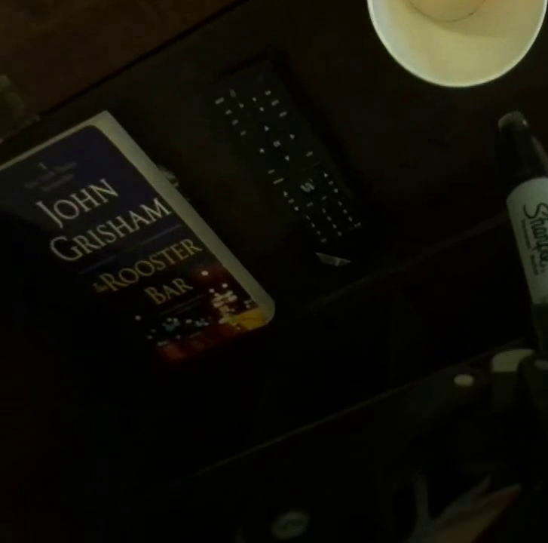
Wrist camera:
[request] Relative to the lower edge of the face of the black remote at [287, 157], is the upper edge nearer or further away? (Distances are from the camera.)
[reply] nearer
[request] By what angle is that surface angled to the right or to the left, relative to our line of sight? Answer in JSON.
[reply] {"direction": "left", "degrees": 14}
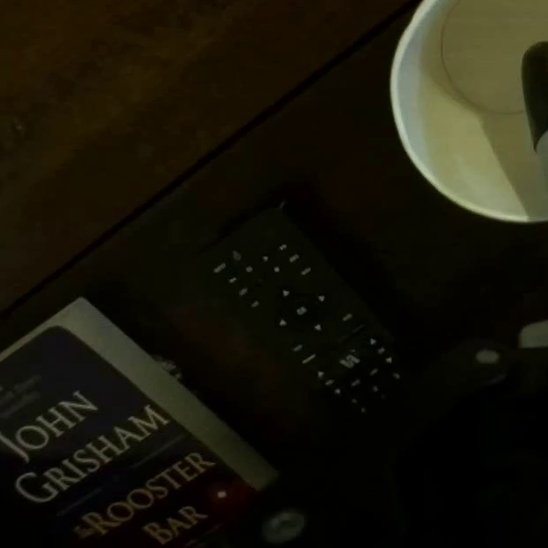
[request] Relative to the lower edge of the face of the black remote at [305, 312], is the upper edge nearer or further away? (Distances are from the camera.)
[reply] nearer
